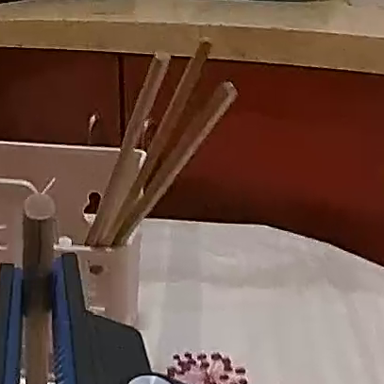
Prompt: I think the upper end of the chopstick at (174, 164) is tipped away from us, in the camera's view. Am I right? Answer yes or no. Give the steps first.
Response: Ends: upper (232, 83); lower (114, 244)
Axis, lower to upper (right, down, forward): (0.50, -0.61, -0.62)
Result: No

